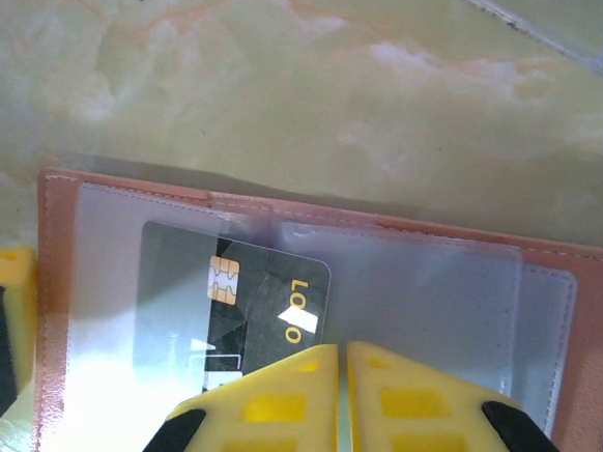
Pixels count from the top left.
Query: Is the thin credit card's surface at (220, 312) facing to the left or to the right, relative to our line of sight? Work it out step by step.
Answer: Normal (right, down, forward): x=-0.34, y=0.10, z=-0.94
Result: To the left
